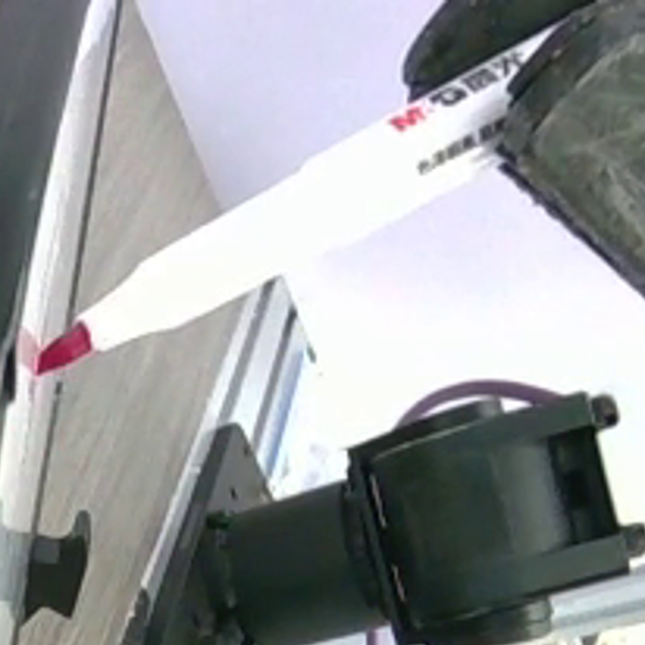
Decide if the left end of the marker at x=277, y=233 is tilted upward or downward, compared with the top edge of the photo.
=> down
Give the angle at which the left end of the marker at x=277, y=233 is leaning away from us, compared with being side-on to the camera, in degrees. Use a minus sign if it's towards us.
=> -16
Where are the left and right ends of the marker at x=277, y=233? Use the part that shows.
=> x=33, y=369 and x=568, y=70
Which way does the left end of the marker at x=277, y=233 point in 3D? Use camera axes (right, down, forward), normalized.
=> [-0.86, 0.44, -0.27]
